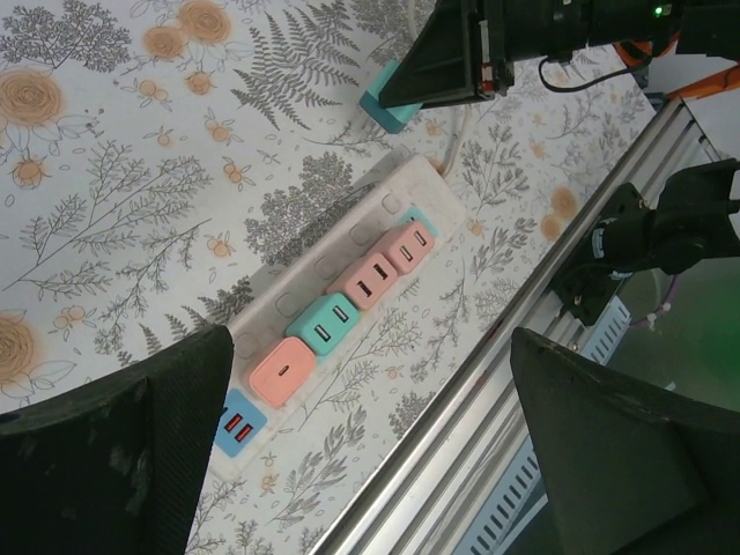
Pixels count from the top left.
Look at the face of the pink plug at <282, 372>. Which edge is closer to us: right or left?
Left

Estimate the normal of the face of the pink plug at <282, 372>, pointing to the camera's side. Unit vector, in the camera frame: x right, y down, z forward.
(0.41, -0.15, -0.90)

